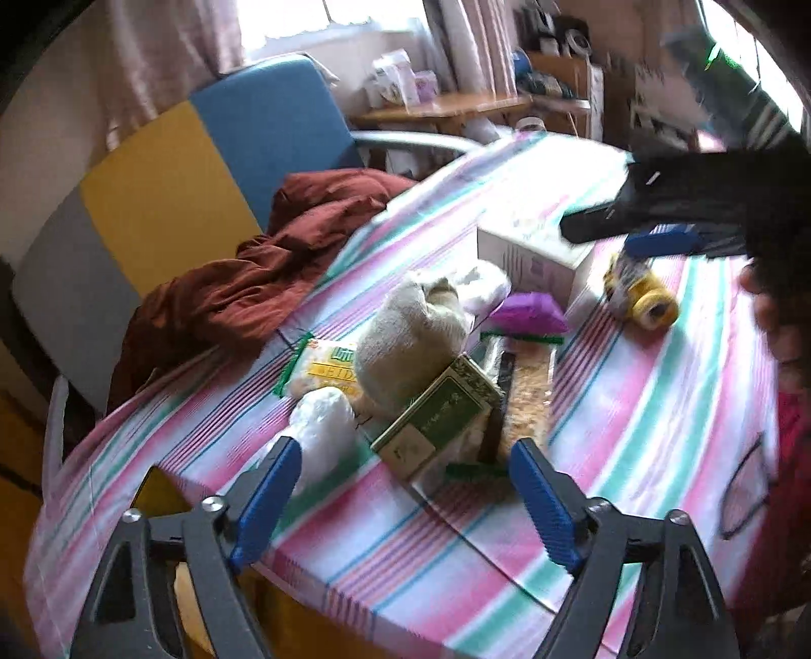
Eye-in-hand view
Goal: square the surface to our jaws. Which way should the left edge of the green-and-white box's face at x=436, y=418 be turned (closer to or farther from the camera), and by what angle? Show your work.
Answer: Normal (right, down, forward): (-0.14, -0.10, -0.98)
Line between the fingertips: (1.00, 0.01, 0.02)
Result: Turn it closer to the camera by 9 degrees
